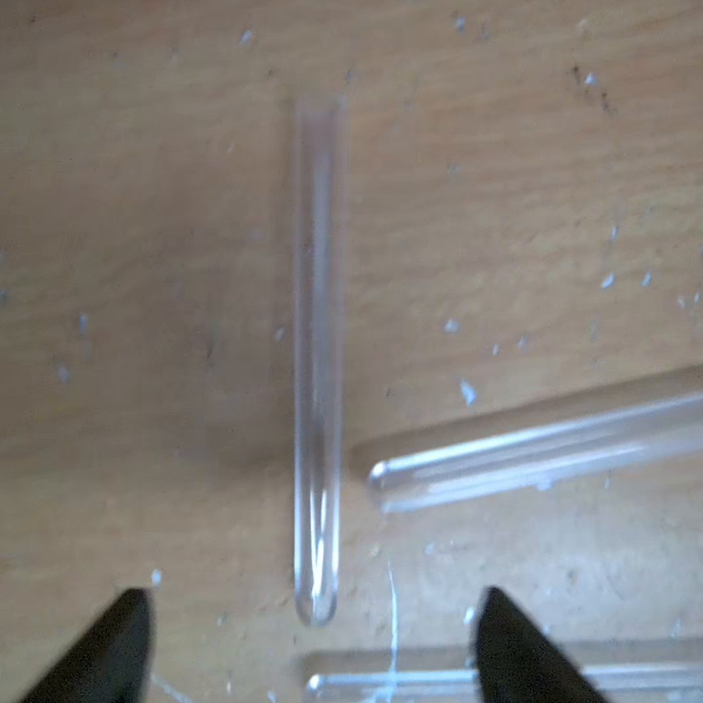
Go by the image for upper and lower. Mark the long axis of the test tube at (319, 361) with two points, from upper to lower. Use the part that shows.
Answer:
(322, 96) and (316, 626)
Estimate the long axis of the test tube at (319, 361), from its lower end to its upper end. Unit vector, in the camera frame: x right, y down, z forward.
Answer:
x=0.02, y=-1.00, z=-0.06
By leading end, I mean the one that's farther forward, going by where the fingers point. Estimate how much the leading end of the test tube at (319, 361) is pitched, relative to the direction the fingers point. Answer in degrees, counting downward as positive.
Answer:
-68
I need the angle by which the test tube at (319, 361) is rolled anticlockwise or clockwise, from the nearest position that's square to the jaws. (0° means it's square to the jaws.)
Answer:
1 degree clockwise.
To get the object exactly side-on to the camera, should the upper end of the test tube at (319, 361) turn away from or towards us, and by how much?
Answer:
Turn it 6 degrees away from us.
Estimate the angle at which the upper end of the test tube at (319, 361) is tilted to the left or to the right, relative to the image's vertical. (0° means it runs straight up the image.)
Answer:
1 degree to the right.
